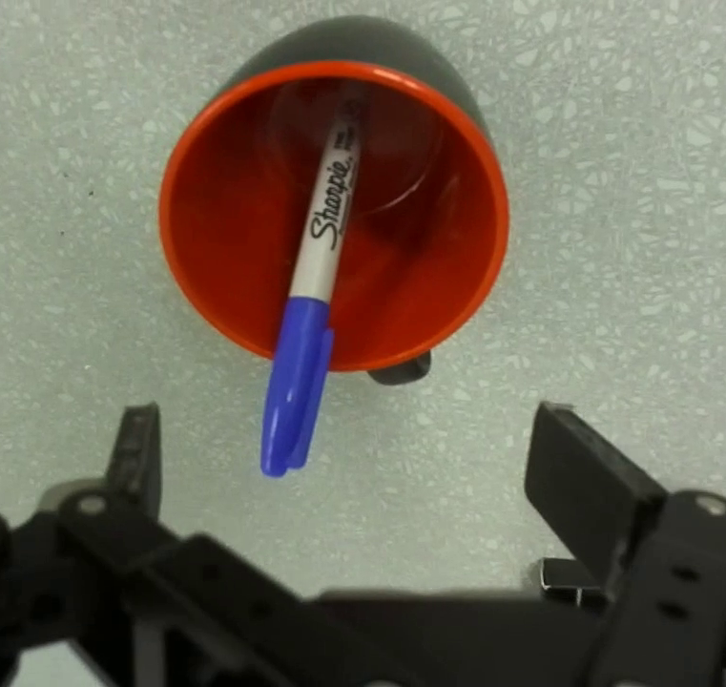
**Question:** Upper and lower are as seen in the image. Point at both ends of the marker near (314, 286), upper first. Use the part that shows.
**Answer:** (351, 82) and (279, 477)

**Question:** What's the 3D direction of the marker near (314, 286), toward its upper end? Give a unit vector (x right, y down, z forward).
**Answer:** [0.16, -0.96, 0.23]

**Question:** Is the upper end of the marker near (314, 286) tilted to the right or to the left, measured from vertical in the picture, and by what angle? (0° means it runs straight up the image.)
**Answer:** 10° to the right

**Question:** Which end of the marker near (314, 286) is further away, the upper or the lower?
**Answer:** the upper end

